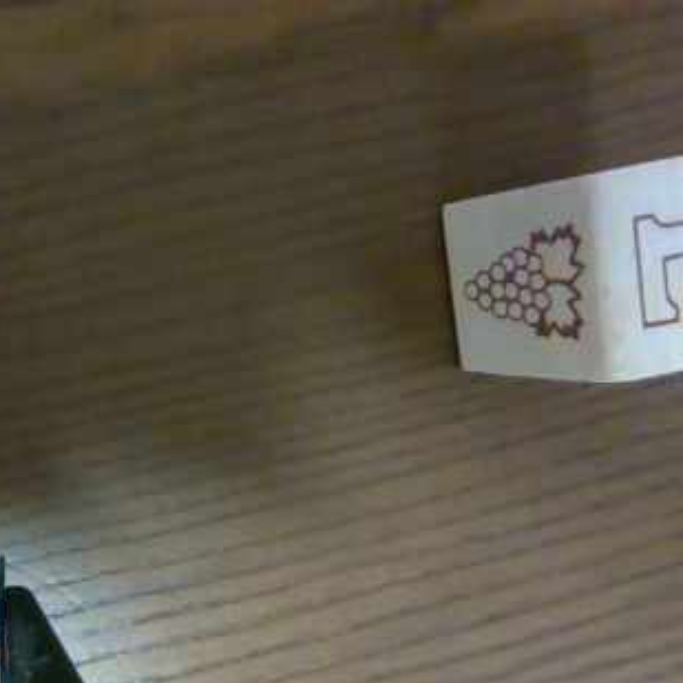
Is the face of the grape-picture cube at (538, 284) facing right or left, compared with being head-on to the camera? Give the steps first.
Normal (right, down, forward): [-0.84, 0.16, -0.51]
Result: left
